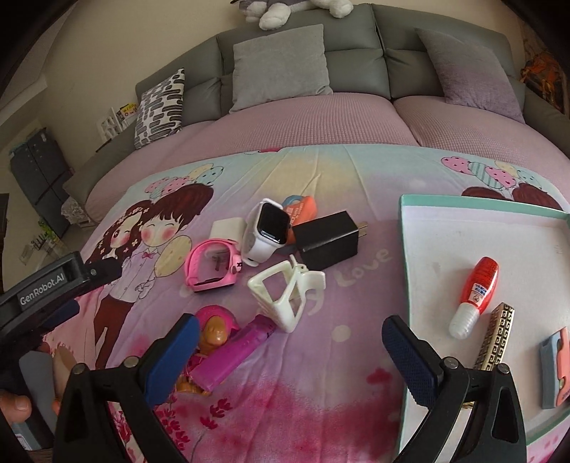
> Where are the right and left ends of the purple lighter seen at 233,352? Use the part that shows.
270,318 and 196,384
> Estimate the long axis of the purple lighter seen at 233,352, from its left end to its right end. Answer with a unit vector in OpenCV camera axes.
[0.51, -0.24, 0.83]
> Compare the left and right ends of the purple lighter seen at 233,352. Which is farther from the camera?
the right end
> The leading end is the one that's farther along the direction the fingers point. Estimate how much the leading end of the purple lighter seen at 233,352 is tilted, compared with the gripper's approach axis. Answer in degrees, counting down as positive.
-6
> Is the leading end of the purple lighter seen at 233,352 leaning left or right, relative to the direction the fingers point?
right
